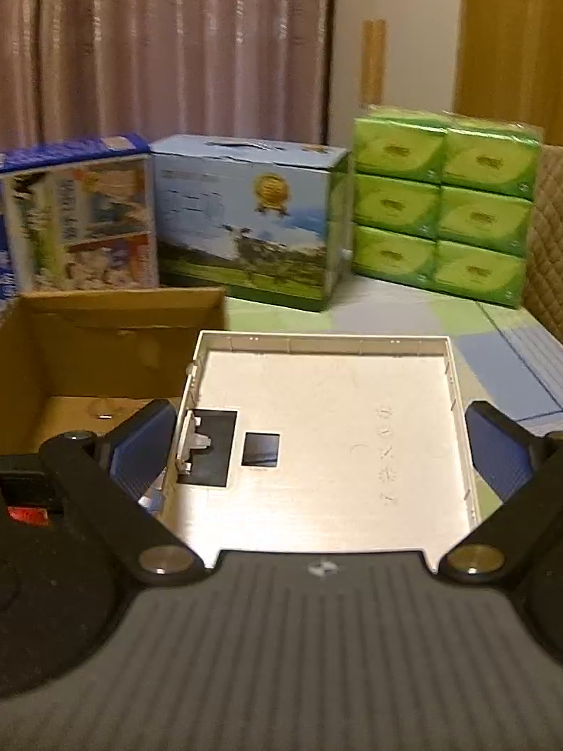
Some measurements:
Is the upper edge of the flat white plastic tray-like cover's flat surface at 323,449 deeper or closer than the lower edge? Deeper
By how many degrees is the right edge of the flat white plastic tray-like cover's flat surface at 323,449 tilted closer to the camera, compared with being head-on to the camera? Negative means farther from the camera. 3
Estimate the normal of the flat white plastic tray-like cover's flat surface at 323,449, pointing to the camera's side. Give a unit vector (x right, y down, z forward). (-0.10, -0.61, -0.79)
